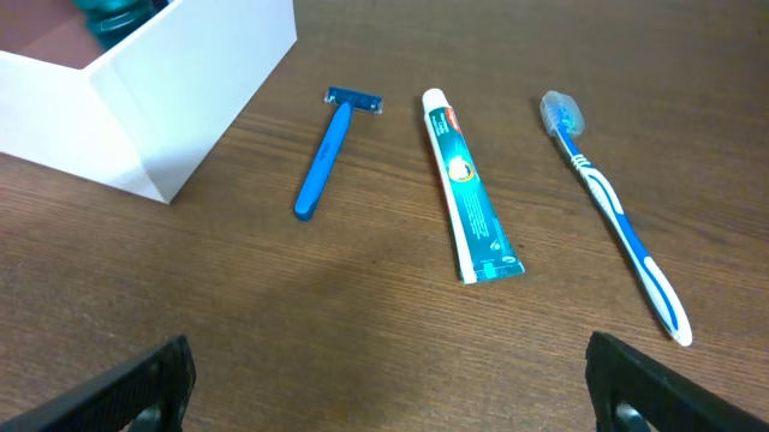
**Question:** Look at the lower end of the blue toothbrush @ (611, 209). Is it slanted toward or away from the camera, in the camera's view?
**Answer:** Toward.

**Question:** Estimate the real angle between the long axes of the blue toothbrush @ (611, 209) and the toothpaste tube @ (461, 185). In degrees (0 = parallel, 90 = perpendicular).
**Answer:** 5°.

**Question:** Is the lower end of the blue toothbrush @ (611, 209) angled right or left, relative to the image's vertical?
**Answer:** Right.

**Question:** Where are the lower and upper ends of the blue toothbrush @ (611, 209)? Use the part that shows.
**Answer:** (691, 344) and (543, 94)

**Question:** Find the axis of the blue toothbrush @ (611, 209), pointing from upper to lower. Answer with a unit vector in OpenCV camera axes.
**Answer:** x=0.17, y=0.83, z=-0.54

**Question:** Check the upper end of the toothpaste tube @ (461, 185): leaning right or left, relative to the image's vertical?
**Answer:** Left.

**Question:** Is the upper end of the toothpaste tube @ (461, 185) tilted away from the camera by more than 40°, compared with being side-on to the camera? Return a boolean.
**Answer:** False

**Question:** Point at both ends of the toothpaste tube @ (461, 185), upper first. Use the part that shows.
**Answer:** (431, 89) and (492, 281)

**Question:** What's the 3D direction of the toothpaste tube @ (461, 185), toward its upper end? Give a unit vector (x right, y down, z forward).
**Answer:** x=-0.17, y=-0.87, z=0.46

